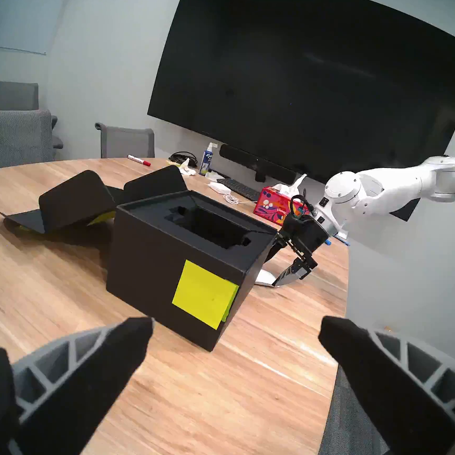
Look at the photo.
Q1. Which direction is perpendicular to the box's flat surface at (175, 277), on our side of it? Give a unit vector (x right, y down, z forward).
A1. (-0.37, 0.23, -0.90)

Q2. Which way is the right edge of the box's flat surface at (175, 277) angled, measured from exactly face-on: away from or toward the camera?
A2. Toward the camera

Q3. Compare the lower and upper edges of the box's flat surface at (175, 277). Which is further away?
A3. The lower edge

